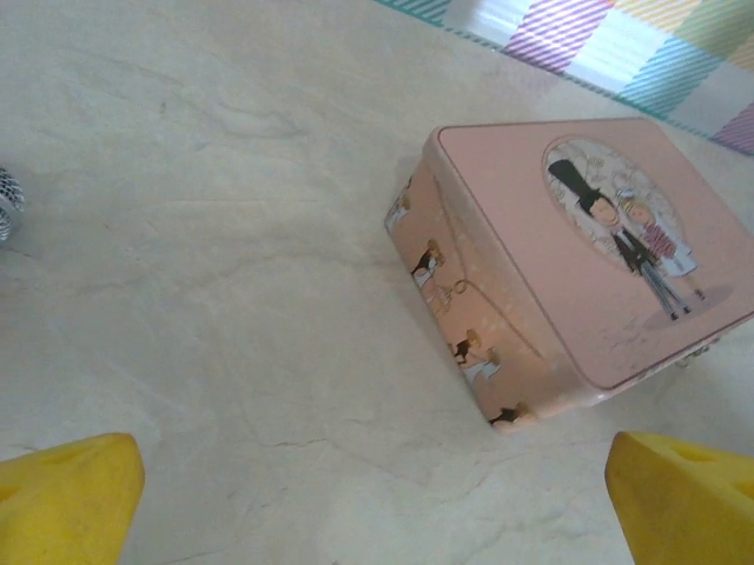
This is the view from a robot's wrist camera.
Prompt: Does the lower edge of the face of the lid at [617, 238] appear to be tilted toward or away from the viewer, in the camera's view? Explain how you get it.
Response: Normal (right, down, forward): x=0.35, y=-0.49, z=-0.80
Result: Toward

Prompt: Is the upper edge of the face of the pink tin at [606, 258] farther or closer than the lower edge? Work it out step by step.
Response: Normal (right, down, forward): x=0.35, y=-0.48, z=-0.80
Result: Farther

